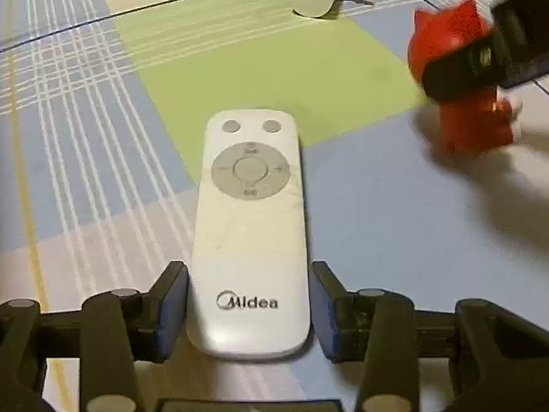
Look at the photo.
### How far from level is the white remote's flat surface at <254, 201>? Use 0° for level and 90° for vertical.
1 degree

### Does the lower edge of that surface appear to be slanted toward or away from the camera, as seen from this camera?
Toward

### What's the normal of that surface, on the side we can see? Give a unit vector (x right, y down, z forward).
x=0.02, y=-0.62, z=-0.78

